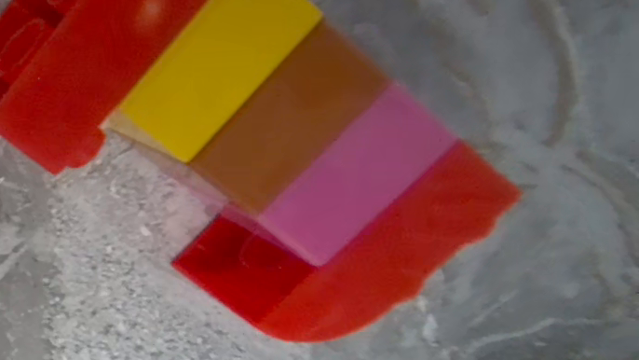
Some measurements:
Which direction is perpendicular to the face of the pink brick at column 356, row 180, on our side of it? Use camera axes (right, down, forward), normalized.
x=0.62, y=0.32, z=-0.72
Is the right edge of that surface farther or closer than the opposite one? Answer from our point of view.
Farther.
